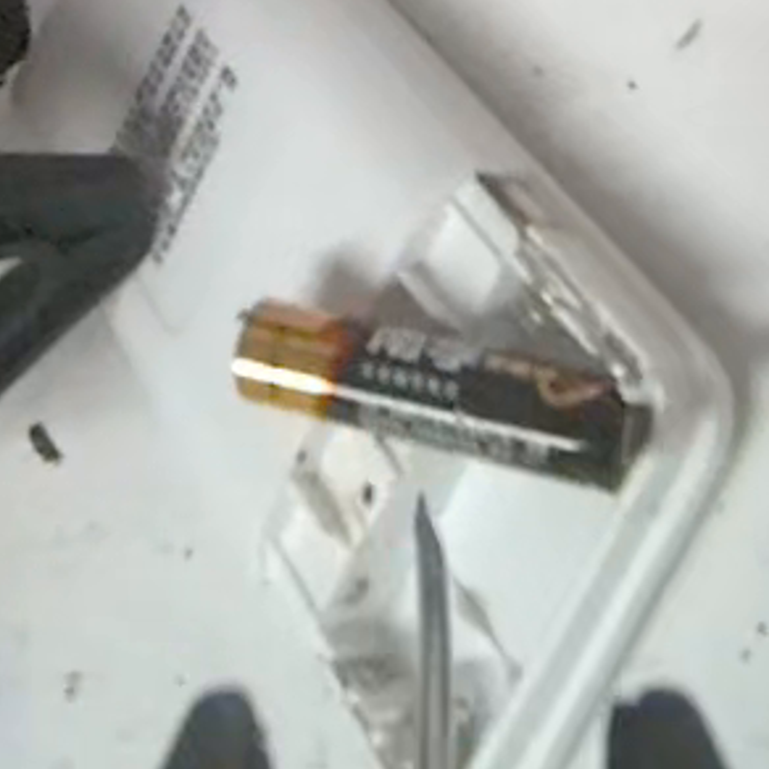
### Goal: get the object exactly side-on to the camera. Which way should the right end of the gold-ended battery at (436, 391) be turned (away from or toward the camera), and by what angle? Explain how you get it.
Ends: right (639, 439); left (237, 343)
Axis, left to right (right, down, forward): [0.84, 0.18, -0.51]
Result: Turn it away from the camera by 30 deg

